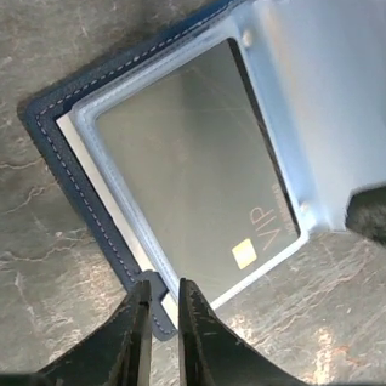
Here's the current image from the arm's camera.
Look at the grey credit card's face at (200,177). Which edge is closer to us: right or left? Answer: Left
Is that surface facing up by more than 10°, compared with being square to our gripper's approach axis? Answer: Yep
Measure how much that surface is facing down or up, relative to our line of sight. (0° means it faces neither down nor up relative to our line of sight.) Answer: Down by 15°
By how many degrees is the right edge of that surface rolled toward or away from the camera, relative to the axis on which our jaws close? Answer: Away by 23°
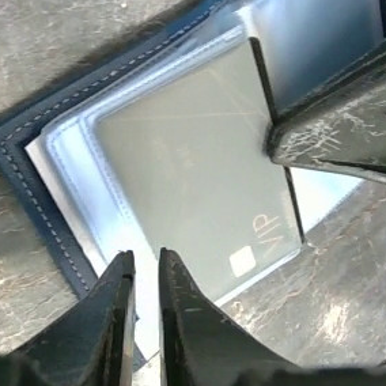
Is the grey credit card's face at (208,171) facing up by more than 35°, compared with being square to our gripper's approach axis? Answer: Nope
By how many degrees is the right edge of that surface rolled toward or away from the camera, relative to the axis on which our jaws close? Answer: Away by 29°
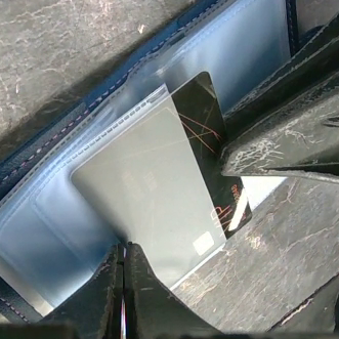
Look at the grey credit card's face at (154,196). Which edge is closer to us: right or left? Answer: Left
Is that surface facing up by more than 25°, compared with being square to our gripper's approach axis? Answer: Nope
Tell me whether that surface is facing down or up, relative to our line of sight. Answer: Down
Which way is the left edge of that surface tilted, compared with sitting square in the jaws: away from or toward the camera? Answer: Toward
